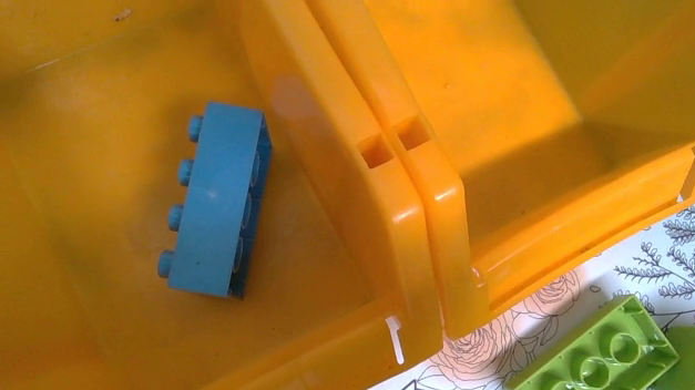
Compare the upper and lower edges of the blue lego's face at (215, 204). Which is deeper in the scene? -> the upper edge
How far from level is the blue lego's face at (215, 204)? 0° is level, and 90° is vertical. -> 3 degrees
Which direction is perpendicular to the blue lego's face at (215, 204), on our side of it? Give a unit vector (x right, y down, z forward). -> (0.02, -0.26, -0.97)
